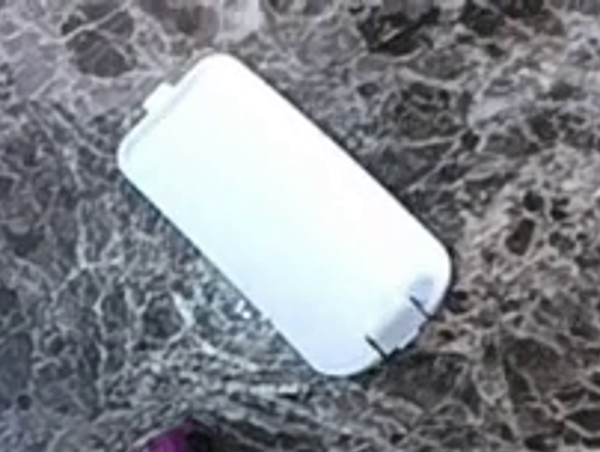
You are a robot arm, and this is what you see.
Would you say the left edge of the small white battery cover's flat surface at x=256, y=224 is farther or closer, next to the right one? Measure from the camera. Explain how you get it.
Normal (right, down, forward): (-0.42, -0.25, -0.88)
Result: Farther

